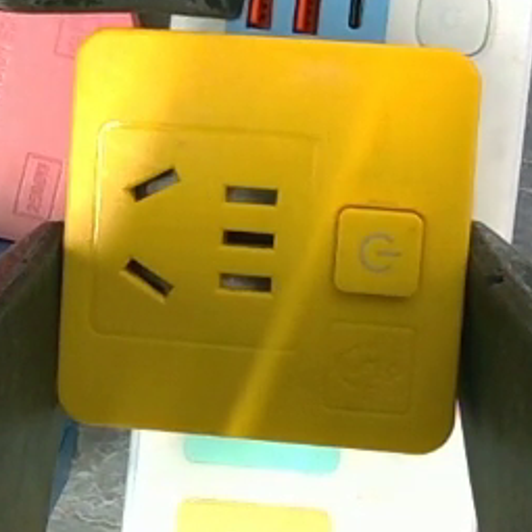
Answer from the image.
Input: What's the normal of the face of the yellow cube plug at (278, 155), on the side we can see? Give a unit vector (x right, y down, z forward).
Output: x=-0.08, y=0.17, z=-0.98
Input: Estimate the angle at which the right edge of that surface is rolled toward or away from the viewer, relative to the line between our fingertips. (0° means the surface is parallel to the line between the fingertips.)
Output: 4 degrees toward
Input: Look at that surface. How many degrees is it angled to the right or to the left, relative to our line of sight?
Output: 4 degrees left
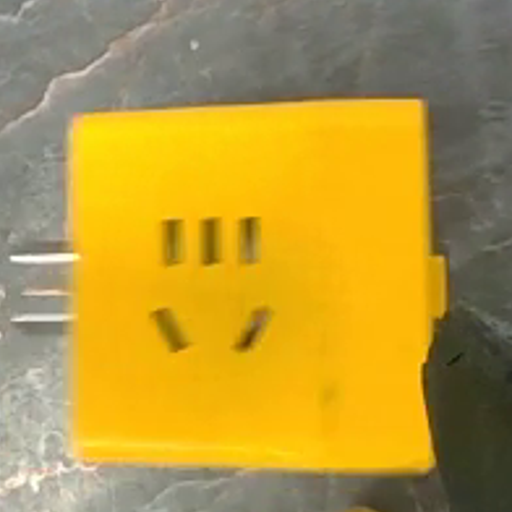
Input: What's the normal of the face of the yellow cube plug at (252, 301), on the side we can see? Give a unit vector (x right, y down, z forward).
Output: x=-0.21, y=-0.04, z=-0.98
